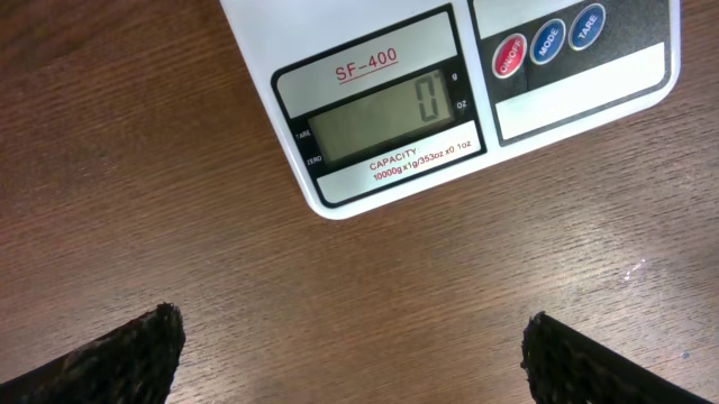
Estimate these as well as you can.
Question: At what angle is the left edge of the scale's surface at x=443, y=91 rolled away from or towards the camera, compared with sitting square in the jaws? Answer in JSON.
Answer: {"direction": "towards", "degrees": 4}

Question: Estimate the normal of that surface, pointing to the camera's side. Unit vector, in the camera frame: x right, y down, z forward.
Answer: x=0.06, y=0.34, z=-0.94

